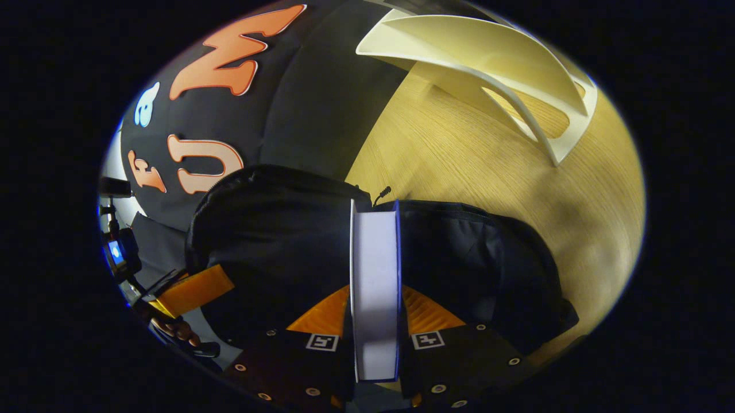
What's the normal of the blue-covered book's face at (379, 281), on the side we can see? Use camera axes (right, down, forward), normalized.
[-0.01, -0.33, -0.95]
